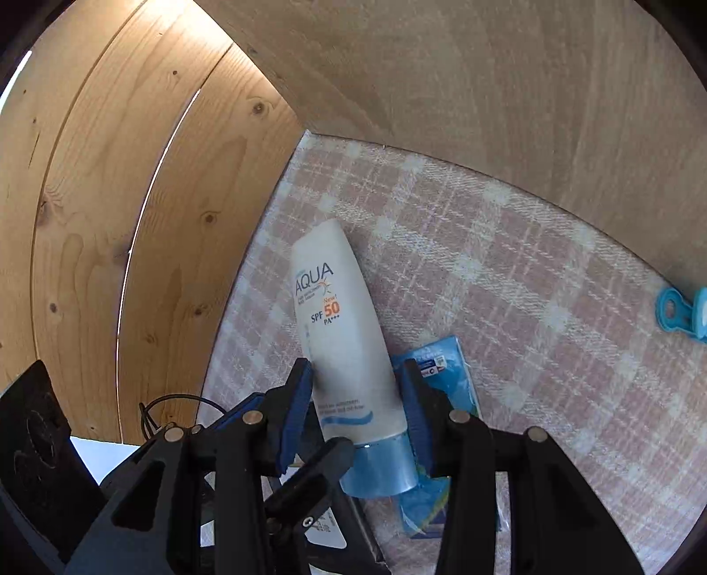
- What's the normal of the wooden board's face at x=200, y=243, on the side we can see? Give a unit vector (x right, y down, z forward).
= (0.62, 0.42, -0.66)
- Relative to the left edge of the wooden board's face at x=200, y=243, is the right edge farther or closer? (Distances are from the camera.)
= Farther
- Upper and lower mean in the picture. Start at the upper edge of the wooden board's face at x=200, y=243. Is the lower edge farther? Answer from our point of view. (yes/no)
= Yes
